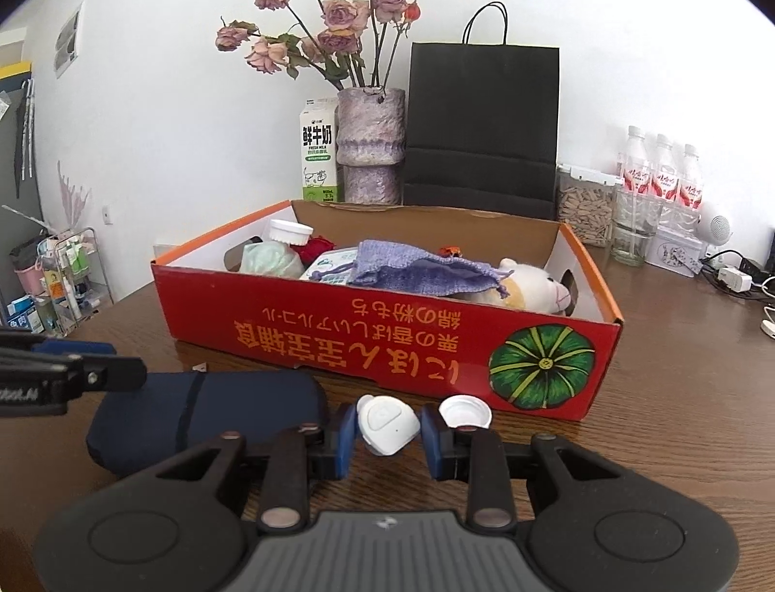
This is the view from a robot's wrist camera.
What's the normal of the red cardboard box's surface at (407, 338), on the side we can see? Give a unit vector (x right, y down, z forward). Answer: (-0.29, 0.46, -0.84)
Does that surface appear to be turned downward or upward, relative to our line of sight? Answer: down
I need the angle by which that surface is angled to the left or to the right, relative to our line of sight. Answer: left by 17°
